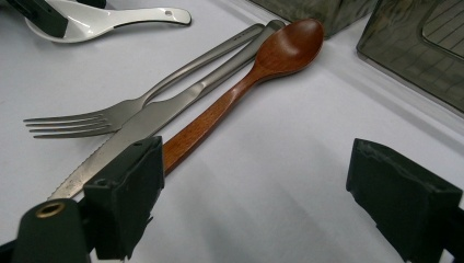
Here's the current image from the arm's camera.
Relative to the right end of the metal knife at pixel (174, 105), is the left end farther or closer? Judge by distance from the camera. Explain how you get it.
Ends: left (45, 196); right (285, 27)
Axis, right to left (right, down, forward): (-0.70, 0.60, -0.39)
Result: Closer
